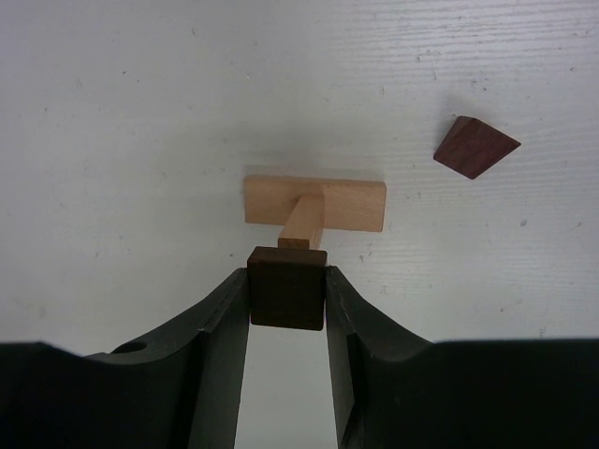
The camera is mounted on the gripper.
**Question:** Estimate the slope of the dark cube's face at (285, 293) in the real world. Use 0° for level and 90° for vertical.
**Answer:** 3 degrees.

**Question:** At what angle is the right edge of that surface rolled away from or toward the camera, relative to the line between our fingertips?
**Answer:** 5 degrees toward.

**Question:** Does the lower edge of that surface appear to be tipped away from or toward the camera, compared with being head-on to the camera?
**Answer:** Away.

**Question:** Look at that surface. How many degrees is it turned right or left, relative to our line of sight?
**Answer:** 8 degrees left.

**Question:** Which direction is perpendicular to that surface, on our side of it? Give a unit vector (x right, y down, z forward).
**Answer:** (-0.09, 0.34, -0.93)

